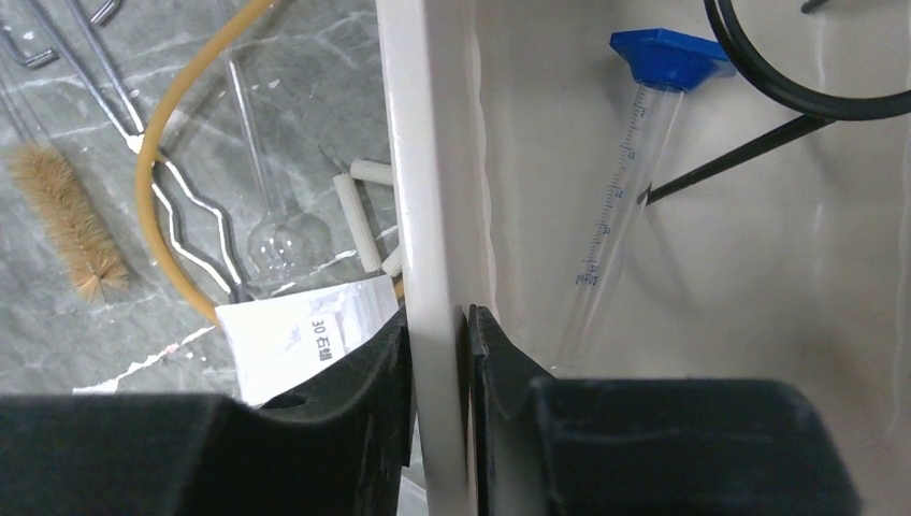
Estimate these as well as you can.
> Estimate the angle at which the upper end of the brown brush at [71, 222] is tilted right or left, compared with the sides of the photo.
31° left
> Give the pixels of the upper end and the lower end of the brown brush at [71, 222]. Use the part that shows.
[24, 144] and [113, 292]
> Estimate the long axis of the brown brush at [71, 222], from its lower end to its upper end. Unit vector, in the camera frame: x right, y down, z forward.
(-0.48, -0.87, -0.05)
